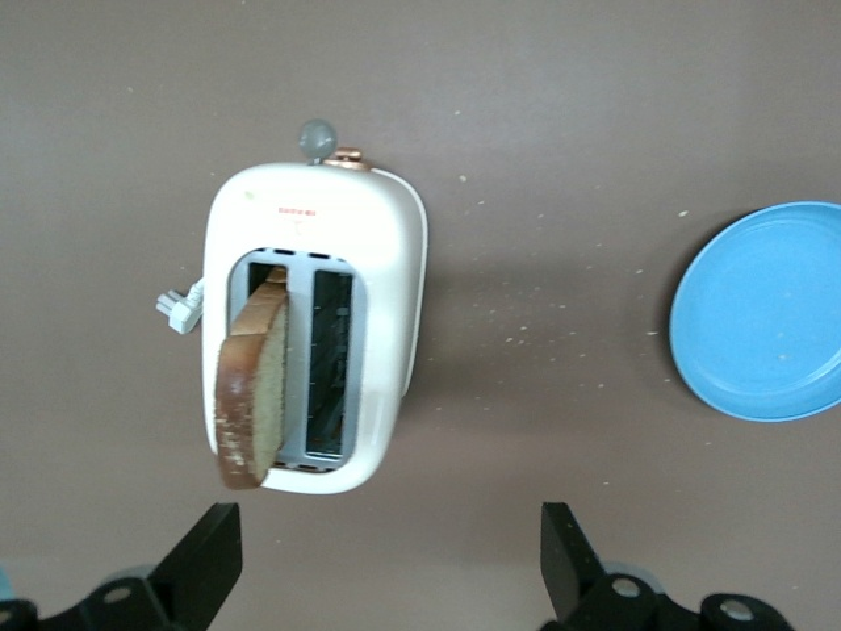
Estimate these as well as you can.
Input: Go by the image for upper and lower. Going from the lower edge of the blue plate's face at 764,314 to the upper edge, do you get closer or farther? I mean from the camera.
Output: Closer
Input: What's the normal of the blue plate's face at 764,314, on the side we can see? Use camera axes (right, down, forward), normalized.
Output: [-0.05, 0.24, -0.97]
